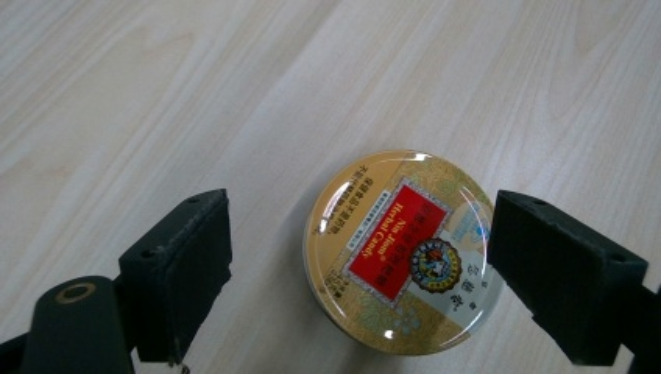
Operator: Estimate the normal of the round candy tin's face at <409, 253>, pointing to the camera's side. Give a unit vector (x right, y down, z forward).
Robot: (0.05, -0.26, -0.97)
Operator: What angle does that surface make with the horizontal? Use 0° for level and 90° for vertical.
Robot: 0 degrees
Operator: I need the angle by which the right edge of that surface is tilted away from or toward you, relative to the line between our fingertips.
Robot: away from me by 3 degrees
